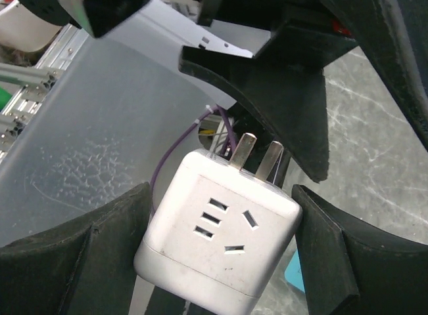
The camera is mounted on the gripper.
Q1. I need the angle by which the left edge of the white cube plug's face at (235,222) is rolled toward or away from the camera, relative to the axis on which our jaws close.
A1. Toward by 1 degree.

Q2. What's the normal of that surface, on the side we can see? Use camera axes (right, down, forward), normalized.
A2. (-0.05, -0.08, -1.00)

